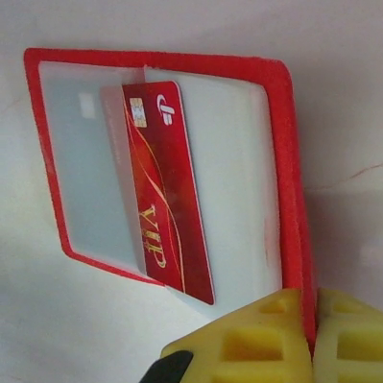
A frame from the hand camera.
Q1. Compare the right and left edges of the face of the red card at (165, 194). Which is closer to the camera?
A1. right

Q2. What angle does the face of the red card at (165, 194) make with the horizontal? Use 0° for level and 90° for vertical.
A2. 9°

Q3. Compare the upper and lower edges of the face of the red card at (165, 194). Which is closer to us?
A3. upper

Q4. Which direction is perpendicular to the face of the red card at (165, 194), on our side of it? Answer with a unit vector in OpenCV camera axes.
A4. [-0.74, 0.29, -0.61]

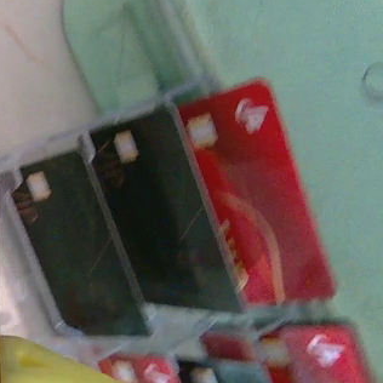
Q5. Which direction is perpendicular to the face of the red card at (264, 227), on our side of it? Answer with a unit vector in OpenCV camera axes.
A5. [0.01, 0.28, -0.96]

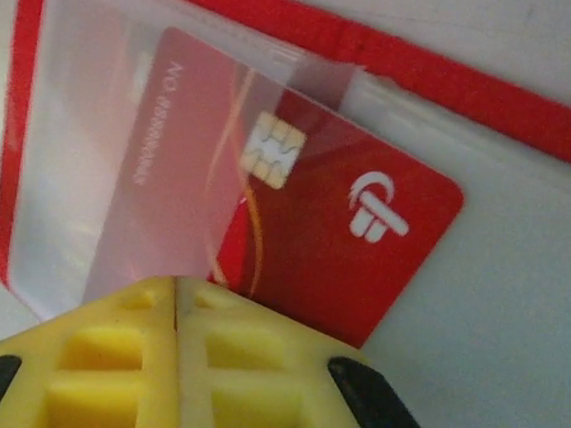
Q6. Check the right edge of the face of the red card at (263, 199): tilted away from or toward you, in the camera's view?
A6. toward

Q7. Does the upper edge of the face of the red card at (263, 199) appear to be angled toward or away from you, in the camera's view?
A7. toward

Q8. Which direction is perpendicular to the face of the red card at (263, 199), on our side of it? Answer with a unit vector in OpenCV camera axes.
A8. [-0.43, 0.34, -0.84]

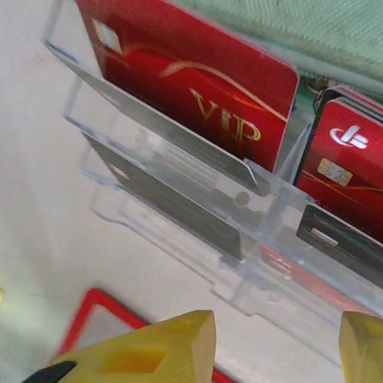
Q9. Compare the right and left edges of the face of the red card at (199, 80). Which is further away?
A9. left

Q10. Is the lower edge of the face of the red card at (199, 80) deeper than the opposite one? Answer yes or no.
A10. yes

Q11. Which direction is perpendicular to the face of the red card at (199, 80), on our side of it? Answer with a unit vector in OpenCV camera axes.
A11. [-0.60, 0.69, -0.40]

